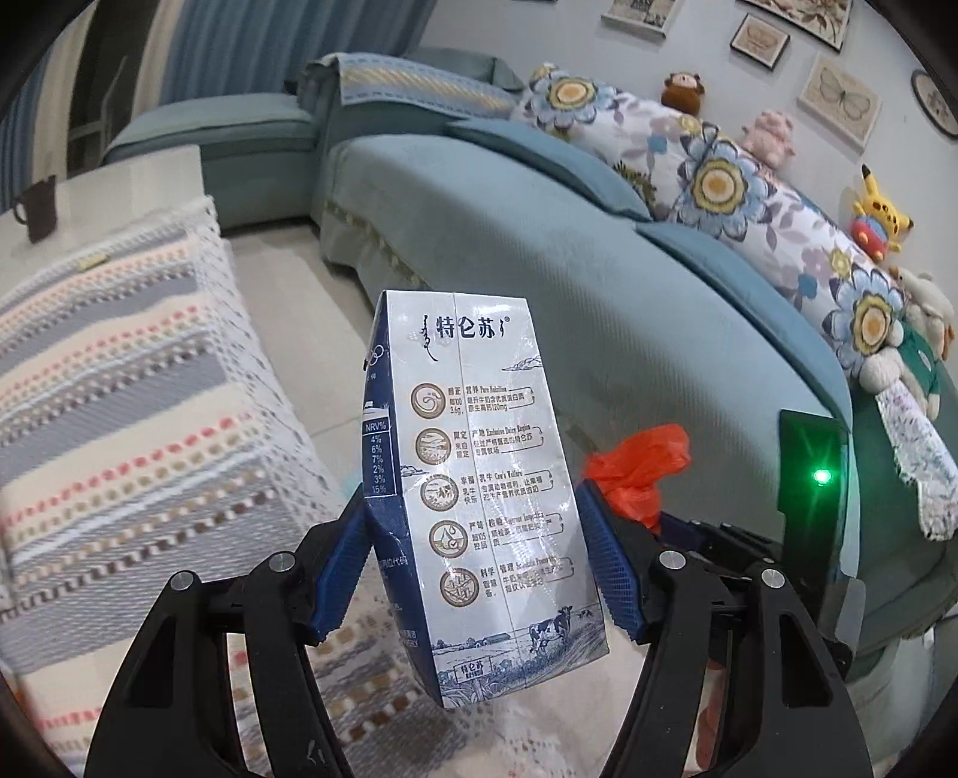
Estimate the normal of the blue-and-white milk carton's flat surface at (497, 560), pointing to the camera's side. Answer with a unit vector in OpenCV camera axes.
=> [0.22, -0.44, -0.87]
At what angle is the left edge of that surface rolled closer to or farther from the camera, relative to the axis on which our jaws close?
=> closer to the camera by 12°
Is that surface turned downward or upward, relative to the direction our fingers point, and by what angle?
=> upward by 41°
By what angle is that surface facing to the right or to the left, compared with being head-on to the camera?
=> to the right by 16°
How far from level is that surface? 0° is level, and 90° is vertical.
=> 17°
